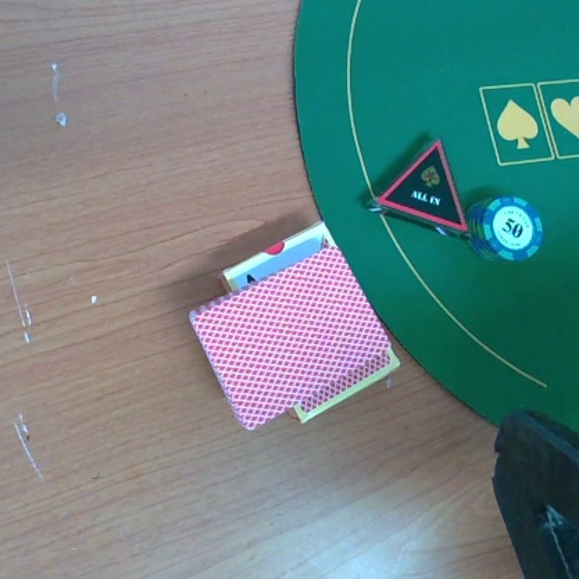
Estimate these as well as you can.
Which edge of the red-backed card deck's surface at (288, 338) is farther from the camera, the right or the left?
The right edge
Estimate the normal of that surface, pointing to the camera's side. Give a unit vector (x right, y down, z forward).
(0.28, -0.10, -0.95)
